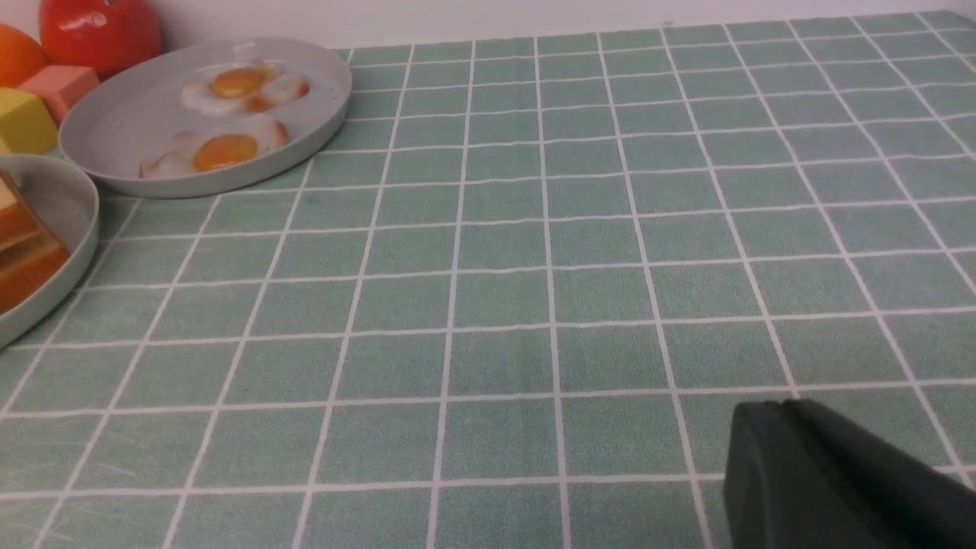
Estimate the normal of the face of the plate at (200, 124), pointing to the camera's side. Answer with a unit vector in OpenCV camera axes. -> x=-0.11, y=-0.72, z=-0.68
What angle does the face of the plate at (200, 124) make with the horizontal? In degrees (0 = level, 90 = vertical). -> 2°
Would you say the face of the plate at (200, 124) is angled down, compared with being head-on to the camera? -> No
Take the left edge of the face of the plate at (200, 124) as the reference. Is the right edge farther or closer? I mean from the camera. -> Closer
